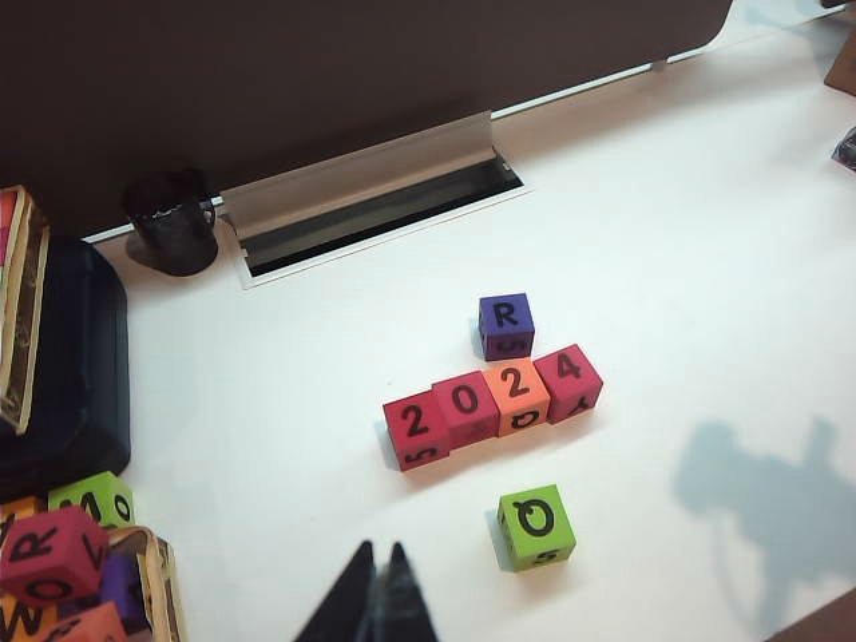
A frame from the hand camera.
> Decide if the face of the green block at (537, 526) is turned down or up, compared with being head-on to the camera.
Up
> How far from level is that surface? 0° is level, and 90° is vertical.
0 degrees
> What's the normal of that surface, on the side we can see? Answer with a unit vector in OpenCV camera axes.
x=-0.04, y=-0.59, z=-0.80
